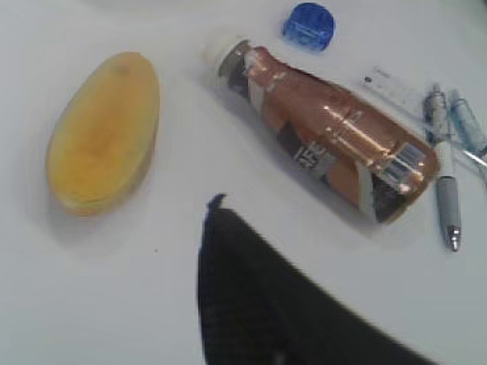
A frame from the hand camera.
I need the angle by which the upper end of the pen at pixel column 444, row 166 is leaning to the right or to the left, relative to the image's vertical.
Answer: 7 degrees left.
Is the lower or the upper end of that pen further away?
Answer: Upper.
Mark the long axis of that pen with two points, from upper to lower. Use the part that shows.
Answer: column 434, row 84 and column 454, row 251
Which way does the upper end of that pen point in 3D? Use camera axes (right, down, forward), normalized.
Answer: (0.11, -0.82, 0.56)
